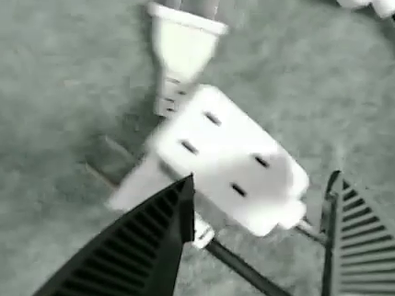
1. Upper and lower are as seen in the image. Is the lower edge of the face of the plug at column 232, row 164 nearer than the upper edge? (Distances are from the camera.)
no
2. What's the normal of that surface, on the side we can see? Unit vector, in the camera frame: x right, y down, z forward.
x=-0.11, y=0.23, z=-0.97
